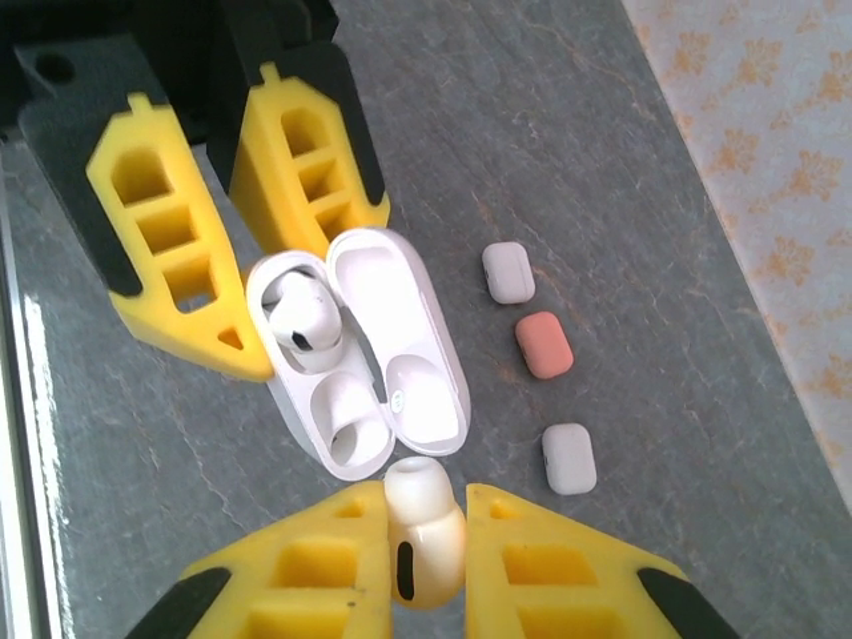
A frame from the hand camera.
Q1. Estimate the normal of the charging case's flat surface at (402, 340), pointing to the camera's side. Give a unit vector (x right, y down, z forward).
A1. x=-0.34, y=0.40, z=-0.85

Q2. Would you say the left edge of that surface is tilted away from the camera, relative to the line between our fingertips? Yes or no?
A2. Yes.

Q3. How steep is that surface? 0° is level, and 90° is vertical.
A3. 56 degrees.

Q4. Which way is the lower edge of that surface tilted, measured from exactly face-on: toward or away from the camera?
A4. Away.

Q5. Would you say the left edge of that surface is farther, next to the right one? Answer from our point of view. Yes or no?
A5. Yes.

